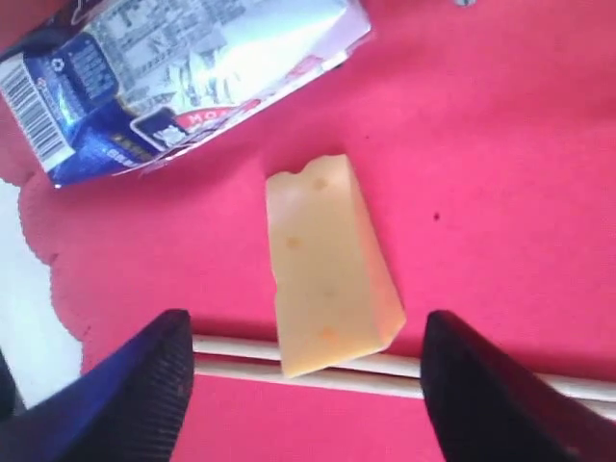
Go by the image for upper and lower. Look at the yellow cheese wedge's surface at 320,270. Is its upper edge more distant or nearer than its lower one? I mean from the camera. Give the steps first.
Normal (right, down, forward): (-0.39, -0.35, -0.85)
Result: more distant
